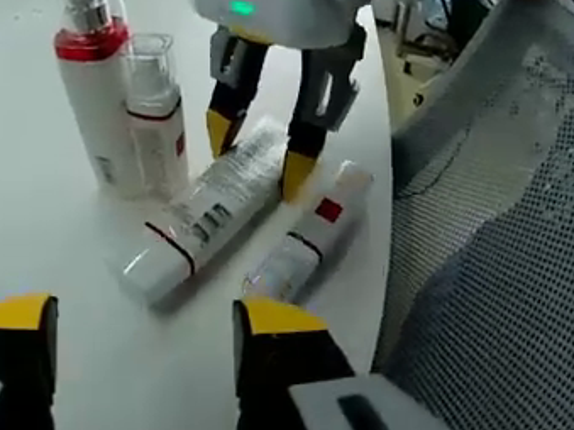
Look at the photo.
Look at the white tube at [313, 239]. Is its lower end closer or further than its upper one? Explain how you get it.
Ends: lower [256, 304]; upper [363, 169]
Axis, upper to lower (right, down, forward): x=-0.58, y=0.65, z=-0.50
Result: Closer
